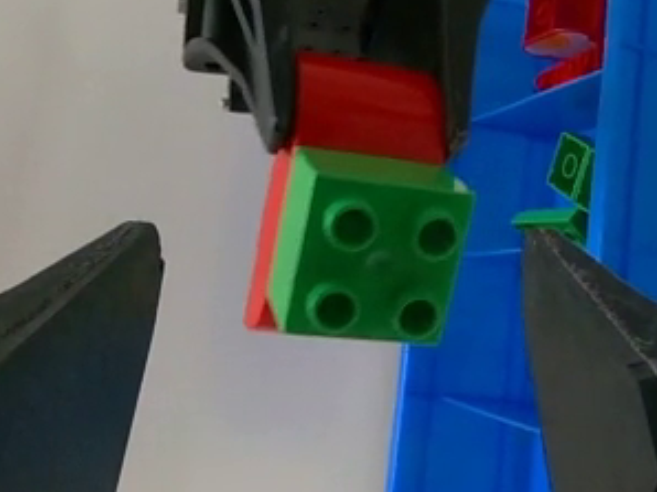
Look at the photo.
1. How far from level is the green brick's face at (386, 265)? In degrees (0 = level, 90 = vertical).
89 degrees.
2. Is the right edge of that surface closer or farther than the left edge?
Farther.
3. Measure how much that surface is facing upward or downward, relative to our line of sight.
Downward by 20 degrees.
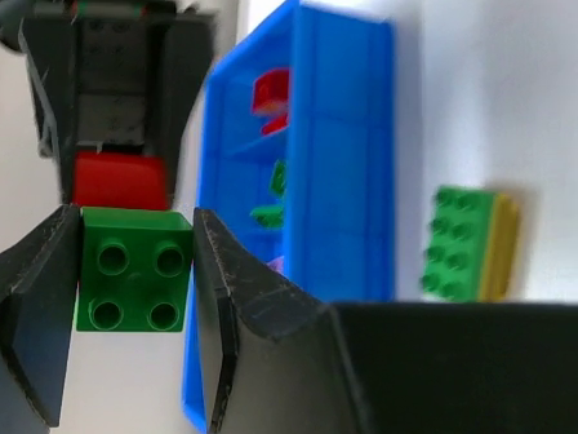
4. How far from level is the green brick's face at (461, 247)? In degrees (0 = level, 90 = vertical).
4 degrees.
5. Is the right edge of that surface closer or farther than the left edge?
Closer.
